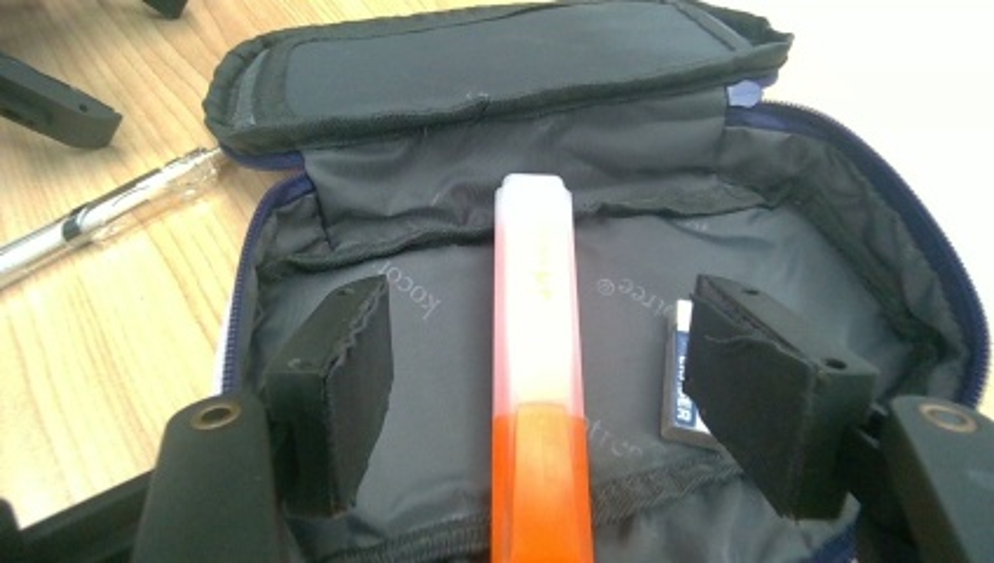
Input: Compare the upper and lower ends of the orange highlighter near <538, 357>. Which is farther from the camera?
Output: the upper end
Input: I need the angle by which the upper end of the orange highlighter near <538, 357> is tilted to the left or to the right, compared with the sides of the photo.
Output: 2° to the left
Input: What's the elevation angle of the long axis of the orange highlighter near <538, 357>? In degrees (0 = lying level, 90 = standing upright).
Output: 2°
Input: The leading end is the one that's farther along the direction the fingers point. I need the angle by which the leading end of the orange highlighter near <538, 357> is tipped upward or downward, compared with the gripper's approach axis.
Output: 44° upward
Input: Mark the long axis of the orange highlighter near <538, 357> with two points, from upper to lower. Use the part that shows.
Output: <531, 173> and <544, 561>
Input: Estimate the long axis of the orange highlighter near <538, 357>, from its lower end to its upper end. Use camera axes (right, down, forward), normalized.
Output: x=0.00, y=-0.88, z=0.47
